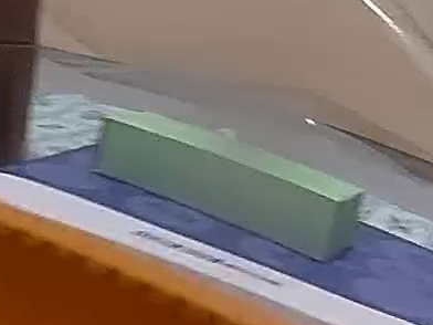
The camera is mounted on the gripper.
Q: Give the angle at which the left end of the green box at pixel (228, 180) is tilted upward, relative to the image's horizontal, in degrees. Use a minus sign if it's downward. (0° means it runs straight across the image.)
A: 21
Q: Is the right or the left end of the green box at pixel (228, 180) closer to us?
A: Right
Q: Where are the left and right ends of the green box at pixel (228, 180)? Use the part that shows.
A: (100, 135) and (354, 231)
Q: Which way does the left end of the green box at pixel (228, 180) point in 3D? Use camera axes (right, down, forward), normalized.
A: x=-0.89, y=-0.29, z=0.35
